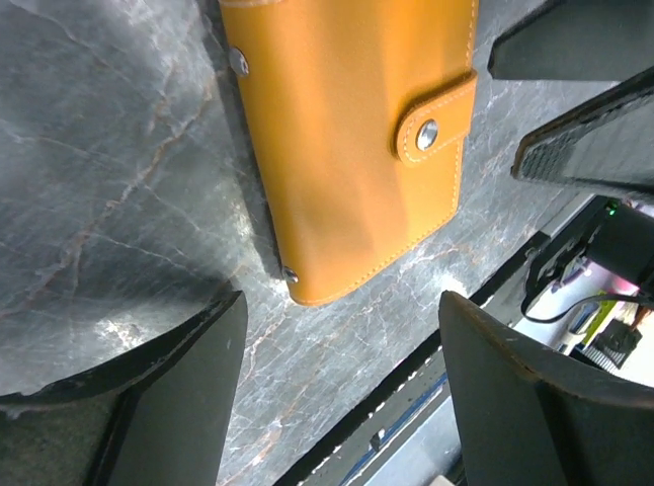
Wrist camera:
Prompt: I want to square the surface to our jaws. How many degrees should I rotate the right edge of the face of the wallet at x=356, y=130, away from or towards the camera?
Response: Turn it towards the camera by 38 degrees.

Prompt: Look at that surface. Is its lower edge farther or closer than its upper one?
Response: Farther.

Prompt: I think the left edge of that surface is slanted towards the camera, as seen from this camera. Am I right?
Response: Yes.

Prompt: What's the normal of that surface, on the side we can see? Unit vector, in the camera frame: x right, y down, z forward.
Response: x=0.60, y=0.51, z=-0.62

